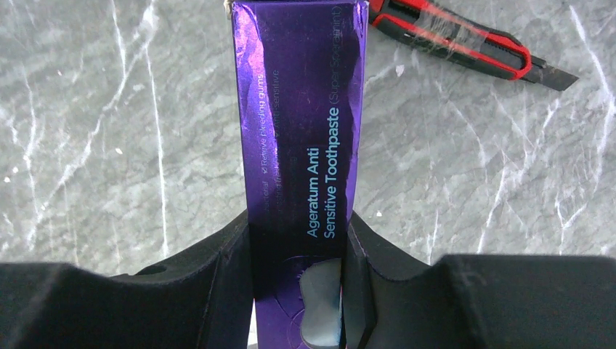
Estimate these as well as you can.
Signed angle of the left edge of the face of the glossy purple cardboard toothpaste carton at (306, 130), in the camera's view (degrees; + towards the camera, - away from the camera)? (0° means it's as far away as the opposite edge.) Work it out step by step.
Normal (right, down, forward): x=-0.08, y=0.31, z=-0.95
Result: -5

